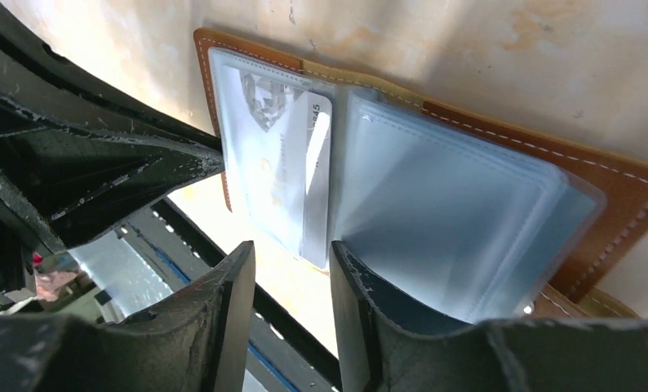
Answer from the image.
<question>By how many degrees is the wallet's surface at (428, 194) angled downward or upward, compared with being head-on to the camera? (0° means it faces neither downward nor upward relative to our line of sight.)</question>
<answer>29° downward</answer>
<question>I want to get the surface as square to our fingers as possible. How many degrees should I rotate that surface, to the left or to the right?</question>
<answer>turn it 44° to the right</answer>
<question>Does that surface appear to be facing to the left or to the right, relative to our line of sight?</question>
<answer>to the left</answer>
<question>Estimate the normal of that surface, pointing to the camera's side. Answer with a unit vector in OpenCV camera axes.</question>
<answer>(-0.64, 0.43, -0.63)</answer>
